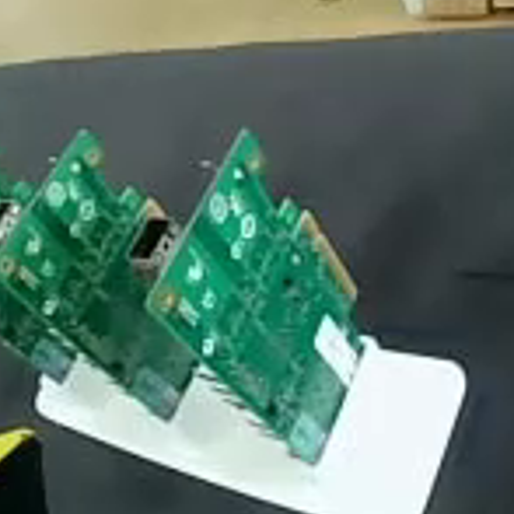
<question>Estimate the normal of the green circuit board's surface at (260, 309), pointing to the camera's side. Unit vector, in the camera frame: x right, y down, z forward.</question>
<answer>(0.81, 0.11, -0.58)</answer>
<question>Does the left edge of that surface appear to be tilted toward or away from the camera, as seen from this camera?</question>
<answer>toward</answer>
